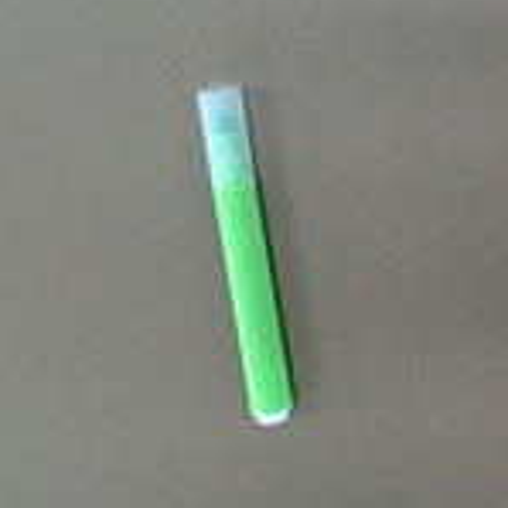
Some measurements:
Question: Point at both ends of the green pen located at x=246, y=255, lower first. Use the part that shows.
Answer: x=275, y=424 and x=218, y=86

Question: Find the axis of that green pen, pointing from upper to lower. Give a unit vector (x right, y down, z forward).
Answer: [0.16, 0.95, 0.29]

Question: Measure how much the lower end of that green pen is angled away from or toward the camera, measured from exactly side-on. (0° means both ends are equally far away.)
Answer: 17° away from the camera.

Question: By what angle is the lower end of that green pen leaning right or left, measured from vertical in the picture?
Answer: 10° right.

